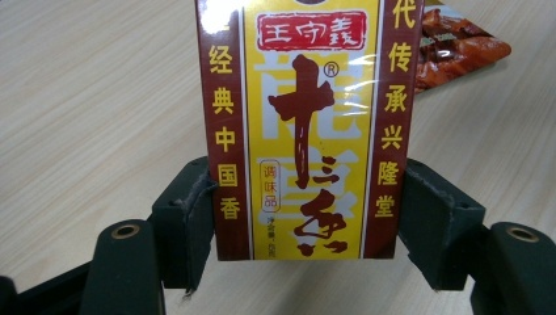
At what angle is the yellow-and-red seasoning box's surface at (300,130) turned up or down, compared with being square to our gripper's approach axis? Up by 1 degree.
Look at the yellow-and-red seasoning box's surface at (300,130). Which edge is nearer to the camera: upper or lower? Upper.
